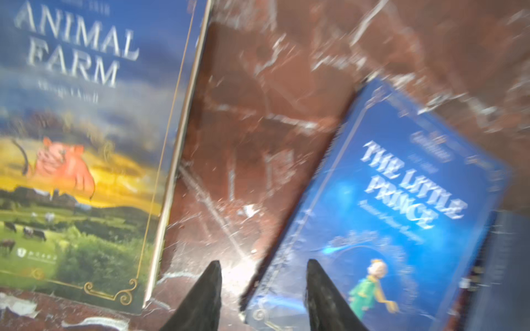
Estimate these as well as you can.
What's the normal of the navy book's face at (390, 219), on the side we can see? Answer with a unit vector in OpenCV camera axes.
x=0.06, y=0.03, z=-1.00
